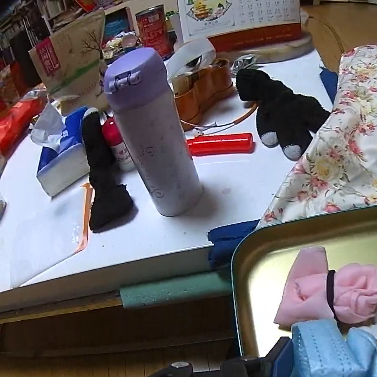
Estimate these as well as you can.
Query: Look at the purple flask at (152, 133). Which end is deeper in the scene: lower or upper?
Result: Lower.
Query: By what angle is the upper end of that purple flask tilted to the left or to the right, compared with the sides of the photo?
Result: 19 deg left.
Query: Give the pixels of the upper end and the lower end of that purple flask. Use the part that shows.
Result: (128, 52) and (184, 213)
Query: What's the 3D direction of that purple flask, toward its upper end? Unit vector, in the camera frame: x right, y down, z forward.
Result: [-0.28, -0.70, -0.65]
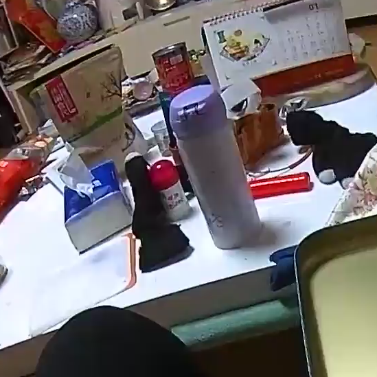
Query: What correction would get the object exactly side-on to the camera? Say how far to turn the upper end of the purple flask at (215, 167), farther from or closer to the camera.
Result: Turn it 23 deg farther from the camera.
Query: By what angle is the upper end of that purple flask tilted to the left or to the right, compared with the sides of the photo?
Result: 18 deg left.
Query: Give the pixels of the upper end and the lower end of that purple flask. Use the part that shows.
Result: (189, 85) and (243, 250)
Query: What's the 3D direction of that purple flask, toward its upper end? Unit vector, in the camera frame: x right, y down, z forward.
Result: [-0.34, -0.85, -0.40]
